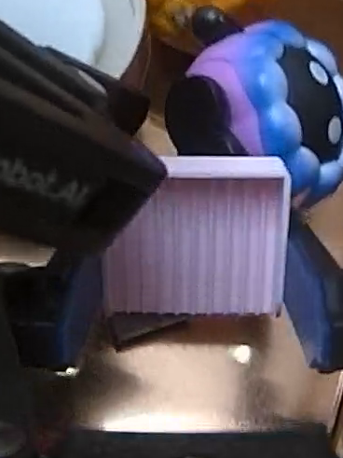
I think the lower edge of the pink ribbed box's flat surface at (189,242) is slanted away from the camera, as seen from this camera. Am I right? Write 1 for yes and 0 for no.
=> 1
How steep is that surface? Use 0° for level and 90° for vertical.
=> 45 degrees
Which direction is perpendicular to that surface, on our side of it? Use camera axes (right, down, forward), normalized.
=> [-0.01, 0.37, -0.93]
